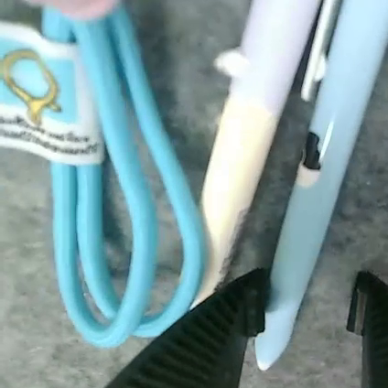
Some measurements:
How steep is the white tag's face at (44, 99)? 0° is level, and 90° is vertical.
1 degree.
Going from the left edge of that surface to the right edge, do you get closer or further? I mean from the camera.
Closer.
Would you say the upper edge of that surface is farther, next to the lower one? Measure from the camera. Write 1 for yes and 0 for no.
0
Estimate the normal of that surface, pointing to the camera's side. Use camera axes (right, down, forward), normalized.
x=-0.24, y=0.42, z=-0.88
